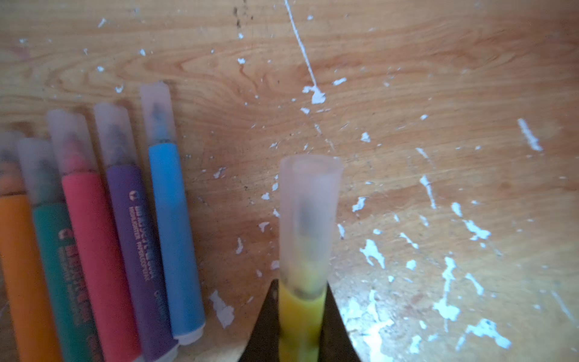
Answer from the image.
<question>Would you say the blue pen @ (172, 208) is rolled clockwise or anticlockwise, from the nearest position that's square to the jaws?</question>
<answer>anticlockwise</answer>
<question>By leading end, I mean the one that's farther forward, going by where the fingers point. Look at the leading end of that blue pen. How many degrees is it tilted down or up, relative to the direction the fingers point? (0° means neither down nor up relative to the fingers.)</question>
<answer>56 degrees up</answer>
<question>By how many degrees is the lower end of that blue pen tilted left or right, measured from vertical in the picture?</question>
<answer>8 degrees right</answer>
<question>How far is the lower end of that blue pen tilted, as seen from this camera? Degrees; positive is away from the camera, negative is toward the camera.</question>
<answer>-7</answer>
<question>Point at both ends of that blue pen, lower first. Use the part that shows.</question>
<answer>(191, 343) and (153, 81)</answer>
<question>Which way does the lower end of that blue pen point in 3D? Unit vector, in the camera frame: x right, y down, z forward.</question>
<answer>(0.23, 0.97, -0.10)</answer>
